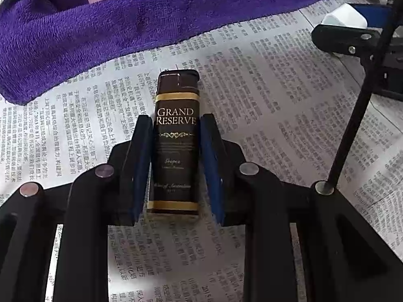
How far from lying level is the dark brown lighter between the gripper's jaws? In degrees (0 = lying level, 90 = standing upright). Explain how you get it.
Ends: upper (180,69); lower (170,214)
Axis, lower to upper (right, down, forward): [0.02, -0.98, 0.22]
Up: [0.07, -0.30, -0.95]
Result: 5°
